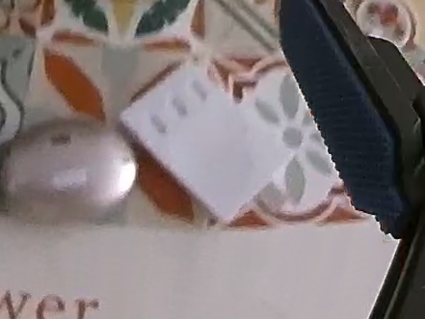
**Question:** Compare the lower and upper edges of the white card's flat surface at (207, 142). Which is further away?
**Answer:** upper

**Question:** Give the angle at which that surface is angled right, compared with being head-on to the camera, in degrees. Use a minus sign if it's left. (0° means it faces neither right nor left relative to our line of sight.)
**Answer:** 8

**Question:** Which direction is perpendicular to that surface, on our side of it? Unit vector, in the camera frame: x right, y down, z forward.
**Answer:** [0.14, -0.28, -0.95]

